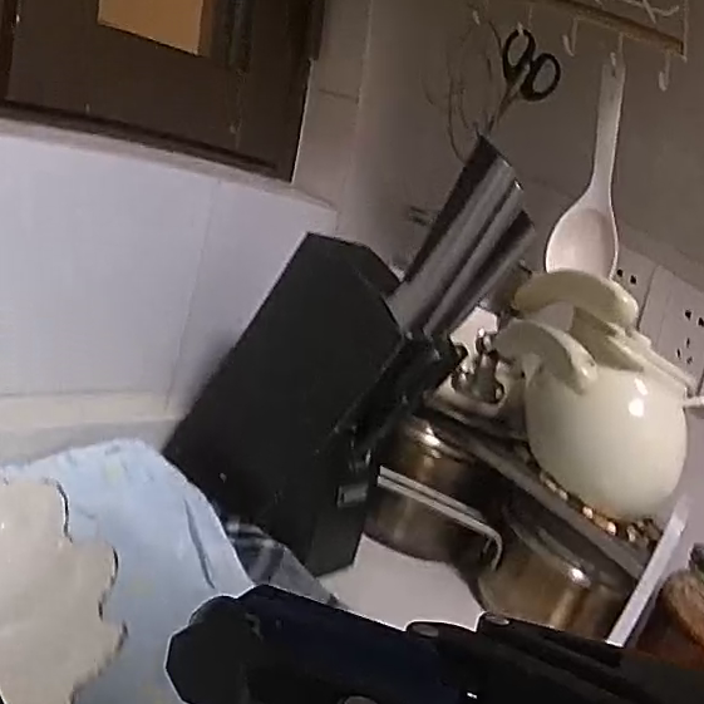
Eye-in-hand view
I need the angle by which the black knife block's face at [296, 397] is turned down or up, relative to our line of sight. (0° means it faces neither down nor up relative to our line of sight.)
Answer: Down by 3°
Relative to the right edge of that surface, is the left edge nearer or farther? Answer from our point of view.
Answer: Farther
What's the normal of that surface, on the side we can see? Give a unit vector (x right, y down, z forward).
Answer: x=-0.51, y=0.00, z=-0.86
